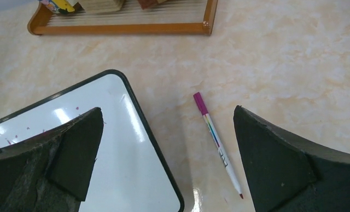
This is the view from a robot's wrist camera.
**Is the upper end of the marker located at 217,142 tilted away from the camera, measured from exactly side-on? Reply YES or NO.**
YES

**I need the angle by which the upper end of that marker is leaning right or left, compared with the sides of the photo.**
24° left

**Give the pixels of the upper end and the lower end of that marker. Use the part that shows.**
196,93 and 242,198

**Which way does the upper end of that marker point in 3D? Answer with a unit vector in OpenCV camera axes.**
[-0.32, -0.86, 0.41]

